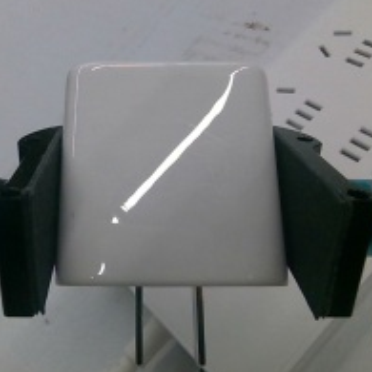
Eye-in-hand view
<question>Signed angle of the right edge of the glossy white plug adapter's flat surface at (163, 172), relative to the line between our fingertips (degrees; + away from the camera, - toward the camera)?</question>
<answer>-3</answer>
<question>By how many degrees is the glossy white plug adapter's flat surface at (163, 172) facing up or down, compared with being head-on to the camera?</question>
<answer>Up by 15°</answer>
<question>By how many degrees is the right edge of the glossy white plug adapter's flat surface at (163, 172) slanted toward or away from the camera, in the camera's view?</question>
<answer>Away from the camera by 2°</answer>
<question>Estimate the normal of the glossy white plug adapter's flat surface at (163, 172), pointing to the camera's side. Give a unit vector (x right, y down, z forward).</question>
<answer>[0.08, -0.22, -0.97]</answer>
